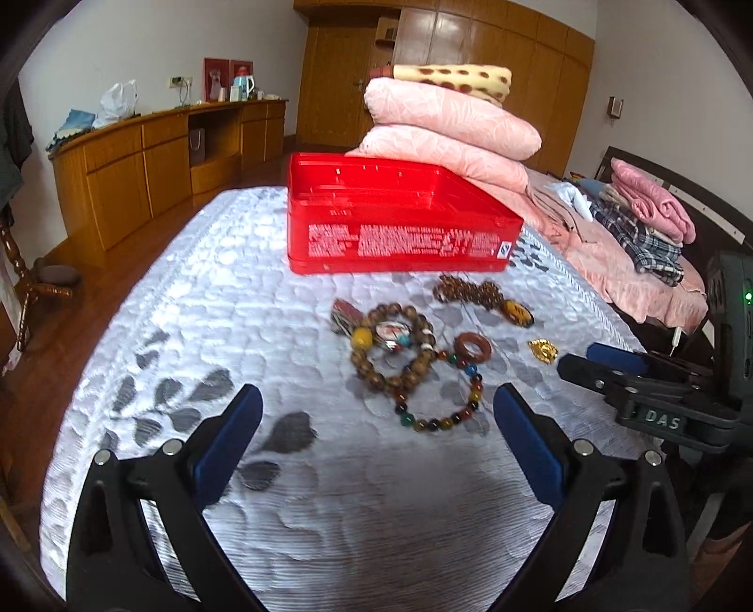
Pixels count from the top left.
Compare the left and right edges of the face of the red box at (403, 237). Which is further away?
The right edge
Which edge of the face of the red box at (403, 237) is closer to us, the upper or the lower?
The upper edge
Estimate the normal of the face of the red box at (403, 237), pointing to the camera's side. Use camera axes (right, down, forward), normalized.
(0.25, 0.63, -0.73)
